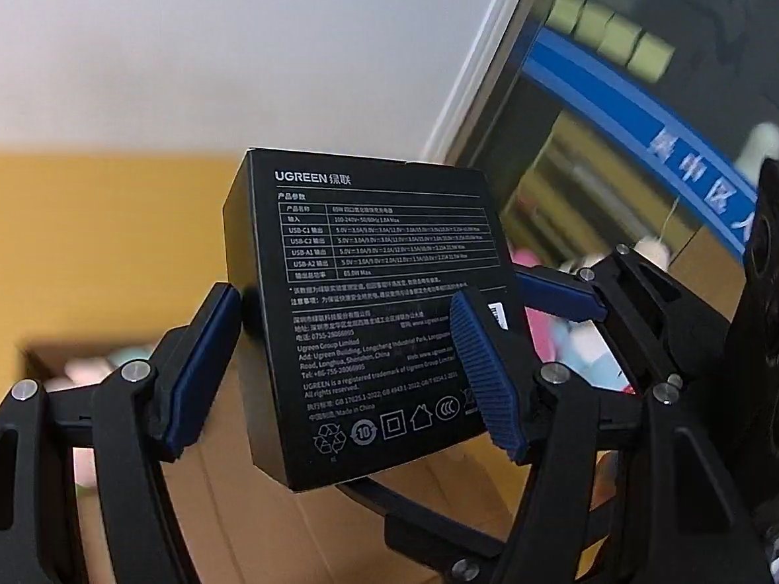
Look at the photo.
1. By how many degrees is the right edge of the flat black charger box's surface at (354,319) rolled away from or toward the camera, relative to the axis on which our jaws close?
Away by 22°
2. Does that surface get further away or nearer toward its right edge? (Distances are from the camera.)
Further away
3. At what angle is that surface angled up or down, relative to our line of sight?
Up by 9°
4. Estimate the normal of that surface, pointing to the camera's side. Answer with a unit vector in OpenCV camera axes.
x=0.48, y=-0.20, z=-0.85
